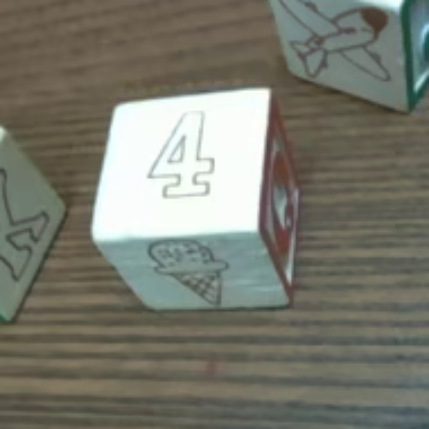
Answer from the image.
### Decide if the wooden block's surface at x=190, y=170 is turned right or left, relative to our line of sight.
left

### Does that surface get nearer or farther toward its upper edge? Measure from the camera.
farther

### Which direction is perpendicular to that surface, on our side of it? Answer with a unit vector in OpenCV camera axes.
x=-0.27, y=-0.53, z=-0.80

